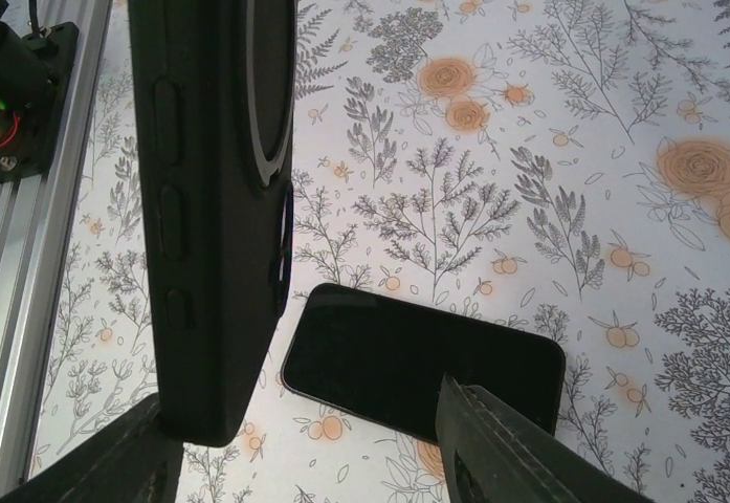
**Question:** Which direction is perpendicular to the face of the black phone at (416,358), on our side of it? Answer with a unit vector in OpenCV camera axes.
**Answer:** (-0.16, -0.44, -0.88)

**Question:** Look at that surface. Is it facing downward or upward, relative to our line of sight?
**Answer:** Upward

